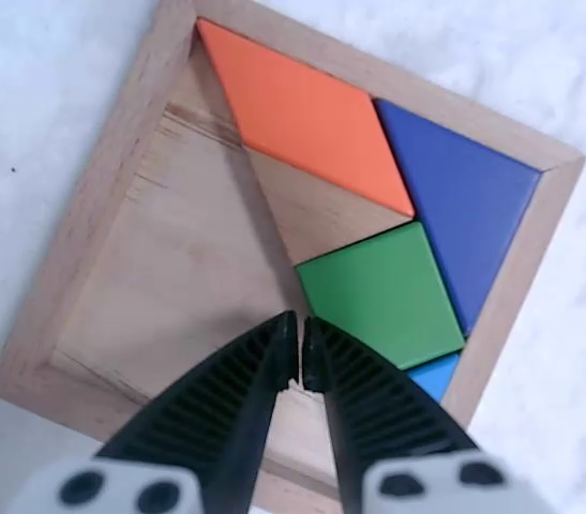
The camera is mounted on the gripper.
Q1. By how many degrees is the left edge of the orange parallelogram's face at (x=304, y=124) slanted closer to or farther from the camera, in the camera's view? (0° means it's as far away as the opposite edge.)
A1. 0°

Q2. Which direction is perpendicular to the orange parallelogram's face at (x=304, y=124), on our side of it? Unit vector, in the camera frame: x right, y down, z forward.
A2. x=-0.02, y=0.04, z=-1.00

